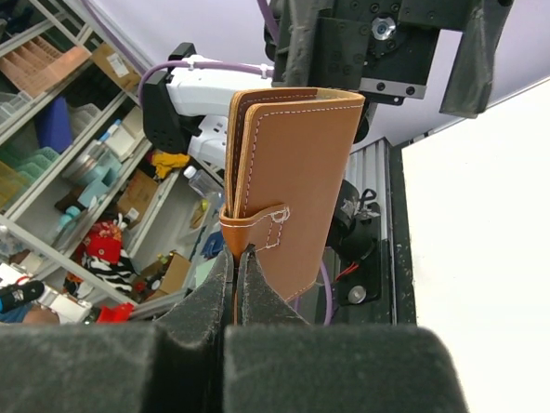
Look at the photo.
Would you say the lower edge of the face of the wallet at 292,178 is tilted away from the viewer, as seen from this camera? yes
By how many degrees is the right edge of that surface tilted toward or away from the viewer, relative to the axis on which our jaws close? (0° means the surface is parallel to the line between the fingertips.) 40 degrees away from the viewer
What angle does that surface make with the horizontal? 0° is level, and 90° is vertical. 70 degrees
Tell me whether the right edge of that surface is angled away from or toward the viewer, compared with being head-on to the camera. away from the viewer
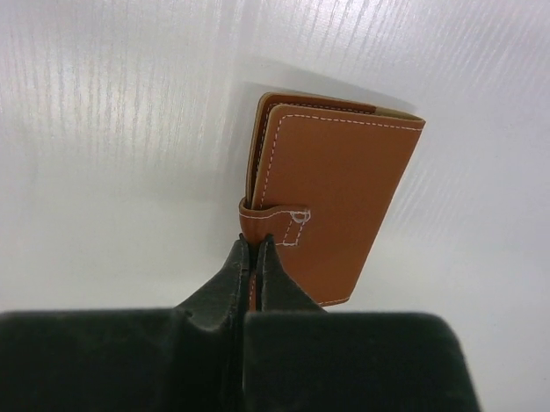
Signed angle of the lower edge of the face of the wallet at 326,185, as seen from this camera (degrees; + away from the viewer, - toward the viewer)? 29
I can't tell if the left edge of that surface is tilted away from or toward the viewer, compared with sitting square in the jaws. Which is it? toward the viewer
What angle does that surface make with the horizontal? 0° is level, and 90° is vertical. 13 degrees
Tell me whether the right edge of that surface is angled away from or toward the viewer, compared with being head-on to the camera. away from the viewer
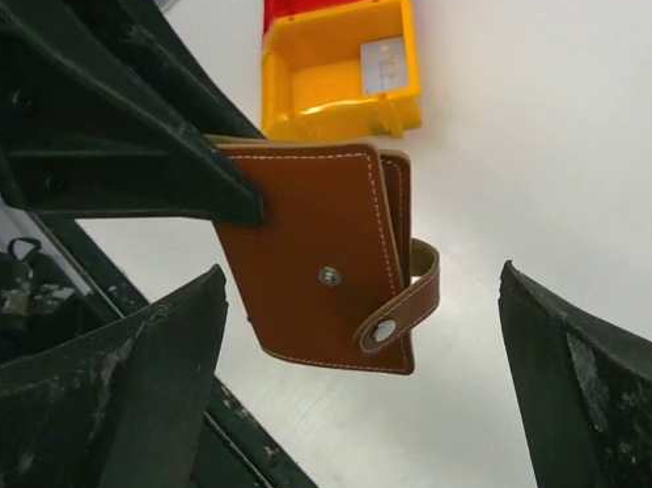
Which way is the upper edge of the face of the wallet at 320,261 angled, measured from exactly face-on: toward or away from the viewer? toward the viewer
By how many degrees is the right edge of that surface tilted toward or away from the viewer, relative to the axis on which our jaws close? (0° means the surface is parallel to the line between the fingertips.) 14 degrees toward the viewer
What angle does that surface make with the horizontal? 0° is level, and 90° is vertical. 51 degrees
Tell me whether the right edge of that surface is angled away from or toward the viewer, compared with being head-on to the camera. toward the viewer
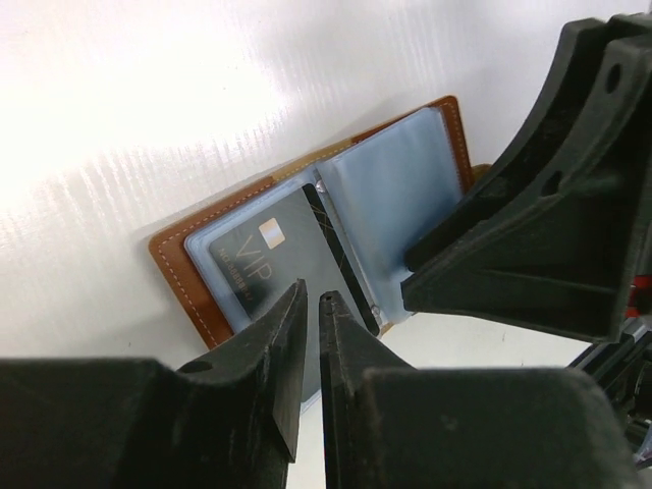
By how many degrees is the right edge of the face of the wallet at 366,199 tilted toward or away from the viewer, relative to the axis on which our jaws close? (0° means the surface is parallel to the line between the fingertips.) 28 degrees away from the viewer
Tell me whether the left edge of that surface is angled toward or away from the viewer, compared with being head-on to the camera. toward the viewer
